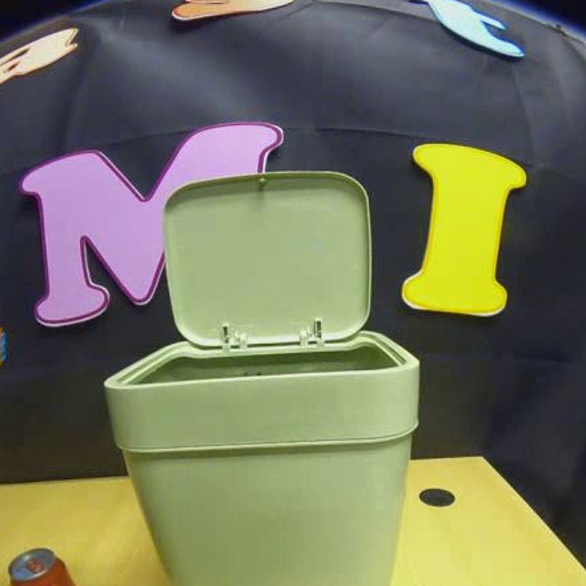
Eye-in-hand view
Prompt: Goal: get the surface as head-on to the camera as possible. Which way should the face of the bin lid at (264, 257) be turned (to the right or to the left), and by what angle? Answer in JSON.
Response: {"turn": "right", "degrees": 4}

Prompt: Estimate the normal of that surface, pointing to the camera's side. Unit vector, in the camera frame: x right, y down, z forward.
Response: [-0.01, 0.08, -1.00]

